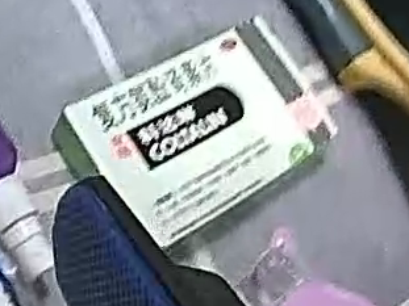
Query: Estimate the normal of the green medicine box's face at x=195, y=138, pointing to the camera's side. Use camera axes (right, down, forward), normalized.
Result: [0.46, -0.48, -0.75]
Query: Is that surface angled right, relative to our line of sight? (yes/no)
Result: yes
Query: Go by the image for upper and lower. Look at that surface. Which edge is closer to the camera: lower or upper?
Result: lower
